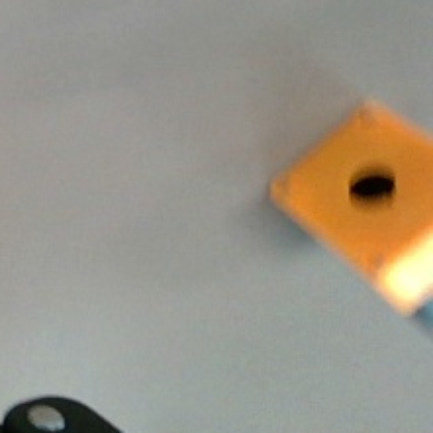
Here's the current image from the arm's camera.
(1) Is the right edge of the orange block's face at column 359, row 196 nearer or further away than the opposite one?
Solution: Nearer.
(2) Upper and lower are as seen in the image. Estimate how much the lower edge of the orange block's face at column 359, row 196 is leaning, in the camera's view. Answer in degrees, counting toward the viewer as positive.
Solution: 27
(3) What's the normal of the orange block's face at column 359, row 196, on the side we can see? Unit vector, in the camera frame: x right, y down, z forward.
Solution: (-0.46, -0.41, -0.79)
